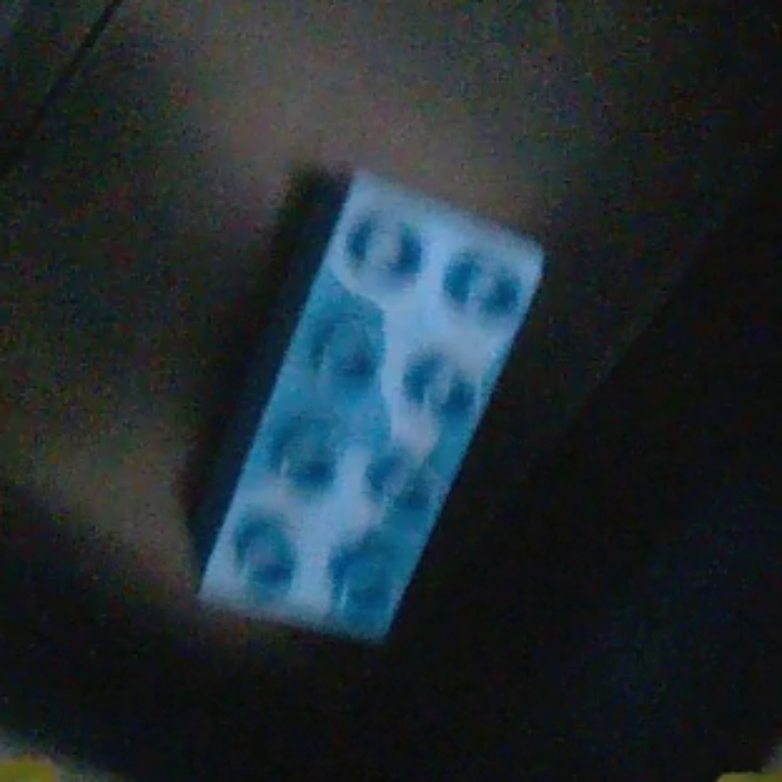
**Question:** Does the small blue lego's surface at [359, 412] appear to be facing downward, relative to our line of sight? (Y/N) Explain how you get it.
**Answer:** Normal (right, down, forward): [0.21, 0.22, -0.95]
Result: Y

